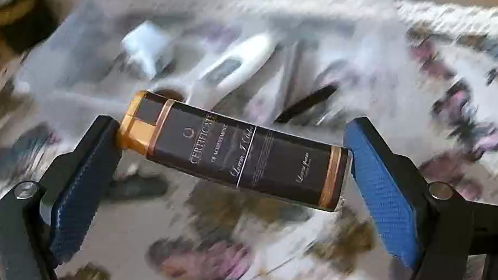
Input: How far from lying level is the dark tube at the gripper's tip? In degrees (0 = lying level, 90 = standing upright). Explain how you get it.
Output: Ends: right (343, 184); left (122, 116)
Axis, left to right (right, down, forward): (0.96, 0.29, 0.02)
Up: (-0.04, -0.55, -0.83)
Result: 12°
